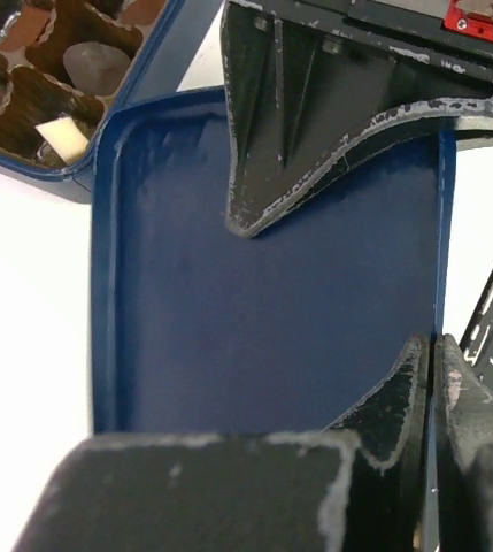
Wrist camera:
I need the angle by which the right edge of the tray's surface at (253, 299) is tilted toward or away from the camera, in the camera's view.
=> toward by 44°
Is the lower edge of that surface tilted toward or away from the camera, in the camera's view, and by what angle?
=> 0°
